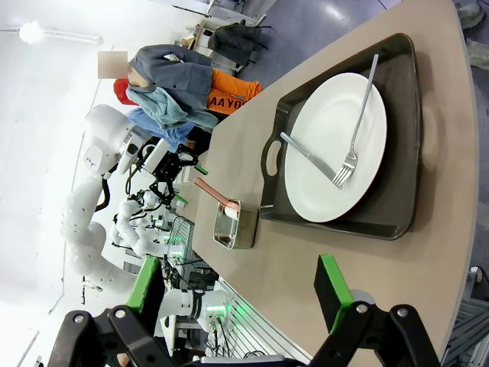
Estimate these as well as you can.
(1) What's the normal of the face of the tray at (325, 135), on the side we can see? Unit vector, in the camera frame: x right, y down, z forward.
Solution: (-0.88, -0.20, -0.44)
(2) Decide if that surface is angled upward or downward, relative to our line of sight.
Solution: Up.
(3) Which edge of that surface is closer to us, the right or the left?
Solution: Right.
